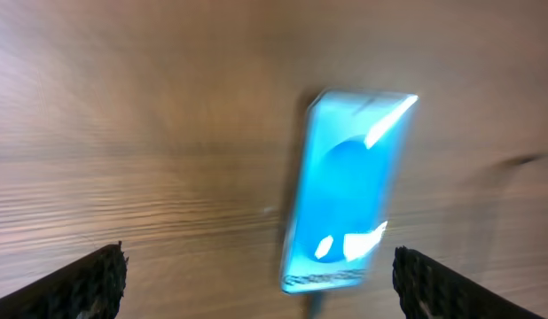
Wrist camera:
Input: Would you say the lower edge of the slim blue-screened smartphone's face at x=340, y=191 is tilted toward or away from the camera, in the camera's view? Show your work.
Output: Normal (right, down, forward): (0.32, 0.32, -0.89)
Result: Away from the camera.
